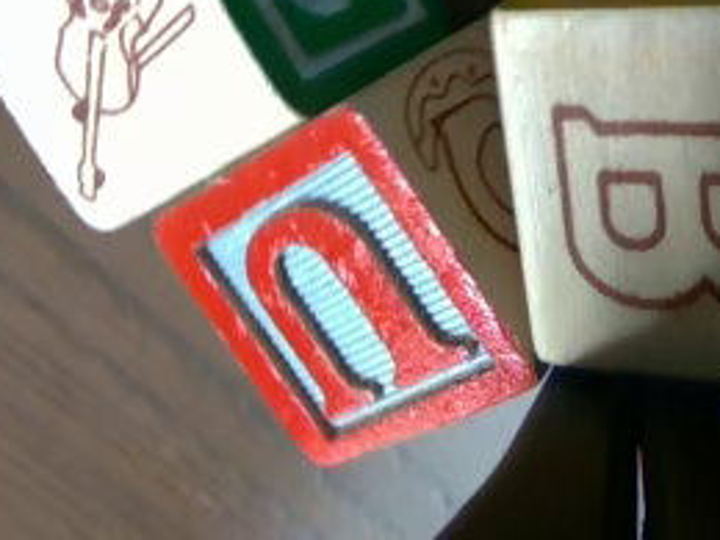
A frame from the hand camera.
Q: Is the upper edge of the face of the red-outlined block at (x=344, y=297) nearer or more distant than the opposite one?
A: nearer
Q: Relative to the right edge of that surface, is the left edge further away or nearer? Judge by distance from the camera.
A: further away
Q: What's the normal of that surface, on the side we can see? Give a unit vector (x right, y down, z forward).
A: [-0.53, 0.45, -0.72]
